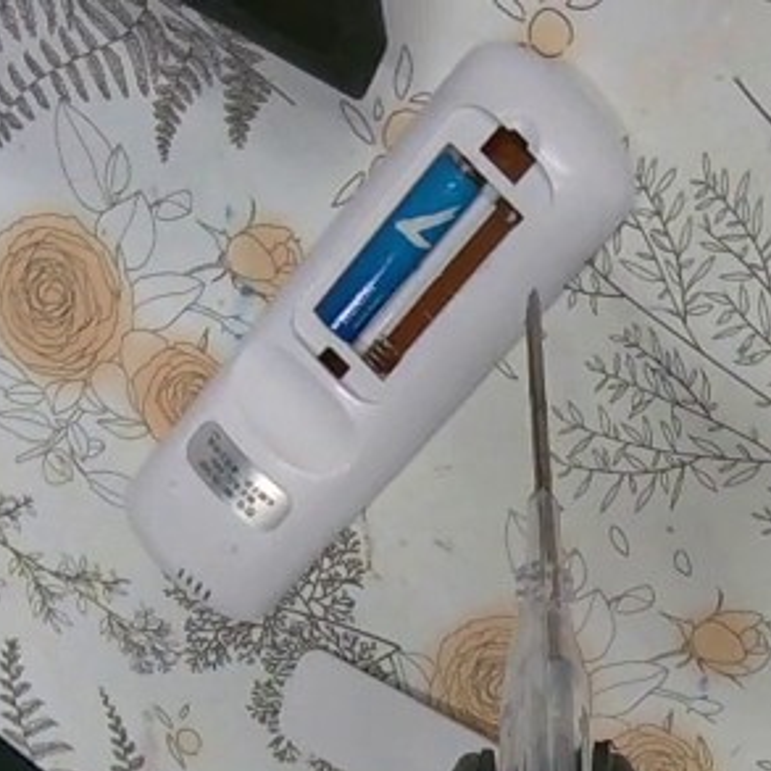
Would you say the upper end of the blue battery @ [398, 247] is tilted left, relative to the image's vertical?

no

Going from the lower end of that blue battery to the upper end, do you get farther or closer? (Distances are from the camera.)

closer

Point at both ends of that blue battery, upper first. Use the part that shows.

[469, 163] and [330, 329]

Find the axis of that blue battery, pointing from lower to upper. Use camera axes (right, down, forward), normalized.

(0.64, -0.72, -0.24)

